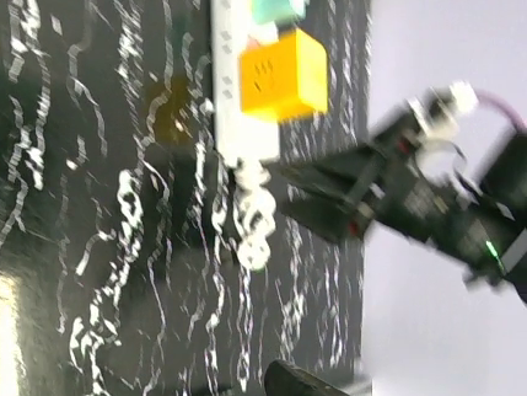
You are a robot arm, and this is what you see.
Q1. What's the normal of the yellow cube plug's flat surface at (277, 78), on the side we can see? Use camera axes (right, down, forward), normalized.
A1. x=-0.53, y=-0.07, z=-0.85

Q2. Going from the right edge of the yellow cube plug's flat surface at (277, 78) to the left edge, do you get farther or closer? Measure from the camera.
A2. farther

